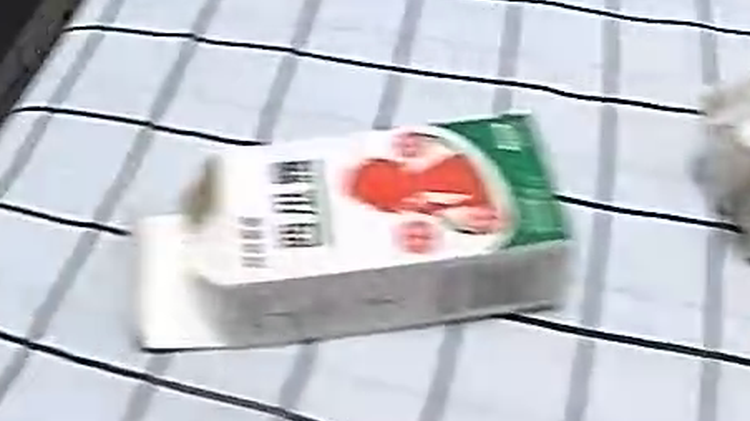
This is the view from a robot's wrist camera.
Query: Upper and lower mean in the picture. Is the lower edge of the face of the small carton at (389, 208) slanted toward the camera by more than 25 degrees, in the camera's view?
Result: yes
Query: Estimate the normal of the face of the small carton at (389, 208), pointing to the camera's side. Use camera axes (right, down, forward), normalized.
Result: [0.00, -0.66, -0.75]
